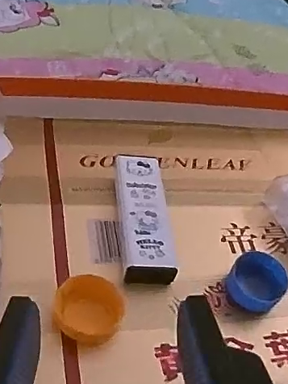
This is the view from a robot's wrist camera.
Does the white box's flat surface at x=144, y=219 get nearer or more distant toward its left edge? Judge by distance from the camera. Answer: Nearer
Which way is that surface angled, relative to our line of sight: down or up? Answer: Up
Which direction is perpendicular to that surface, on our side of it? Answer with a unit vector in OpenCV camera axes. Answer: [0.23, -0.68, -0.70]
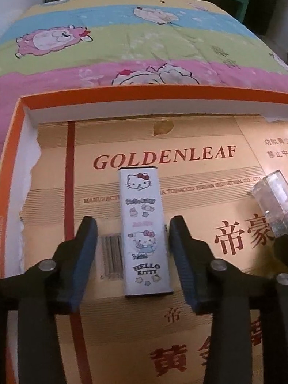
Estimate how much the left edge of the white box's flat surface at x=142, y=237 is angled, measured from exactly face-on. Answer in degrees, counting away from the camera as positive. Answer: -8
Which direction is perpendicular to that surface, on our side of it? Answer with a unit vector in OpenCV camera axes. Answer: [0.13, -0.40, -0.91]
